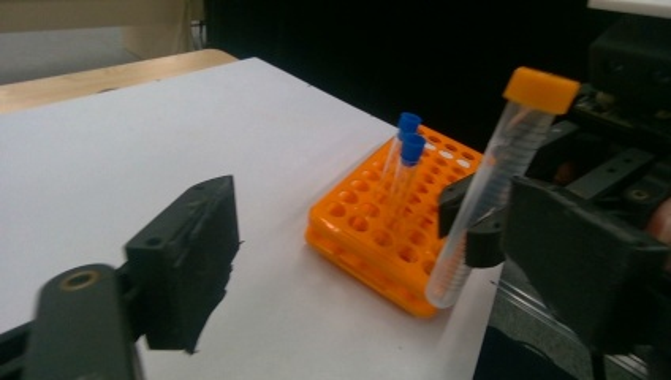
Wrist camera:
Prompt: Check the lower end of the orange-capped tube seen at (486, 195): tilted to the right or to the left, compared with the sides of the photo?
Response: left

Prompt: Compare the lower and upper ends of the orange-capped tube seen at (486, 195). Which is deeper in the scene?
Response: lower

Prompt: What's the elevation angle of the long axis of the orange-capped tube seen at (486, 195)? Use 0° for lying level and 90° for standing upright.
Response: 78 degrees

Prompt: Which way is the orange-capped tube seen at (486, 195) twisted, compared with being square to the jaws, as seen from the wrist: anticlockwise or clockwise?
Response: clockwise

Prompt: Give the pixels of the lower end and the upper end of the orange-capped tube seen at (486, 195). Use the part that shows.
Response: (427, 301) and (551, 75)

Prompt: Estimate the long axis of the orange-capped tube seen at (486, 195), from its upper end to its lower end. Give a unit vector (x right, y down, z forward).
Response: [-0.27, 0.85, 0.45]

